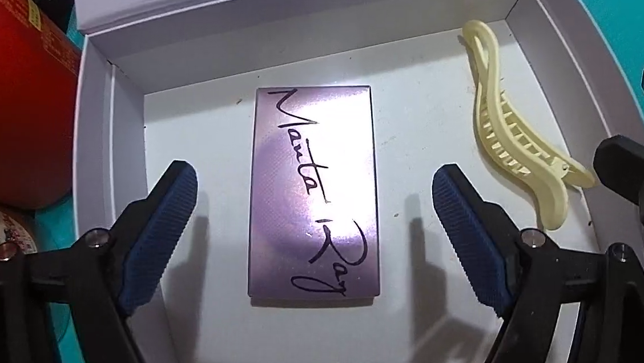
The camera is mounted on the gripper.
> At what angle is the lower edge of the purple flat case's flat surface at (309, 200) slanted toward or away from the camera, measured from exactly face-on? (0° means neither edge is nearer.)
7° toward
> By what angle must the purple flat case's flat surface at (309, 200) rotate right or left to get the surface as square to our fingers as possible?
Turn it 2° right
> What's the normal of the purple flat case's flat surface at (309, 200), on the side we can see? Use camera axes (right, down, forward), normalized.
(0.02, -0.17, -0.98)
